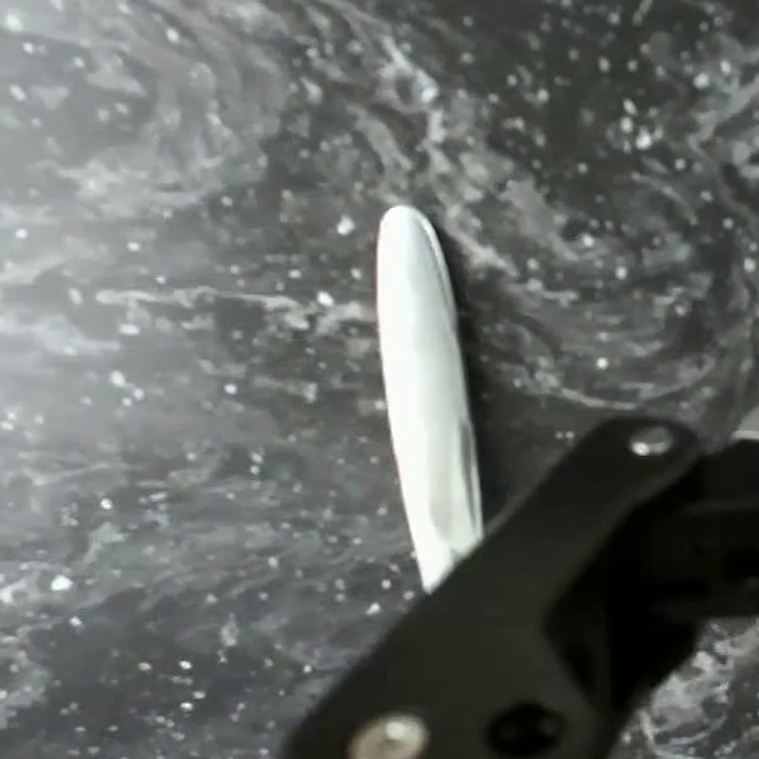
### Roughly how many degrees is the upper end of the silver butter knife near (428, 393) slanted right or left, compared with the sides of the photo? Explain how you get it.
Ends: upper (402, 205); lower (454, 585)
Result: Left by 8 degrees.

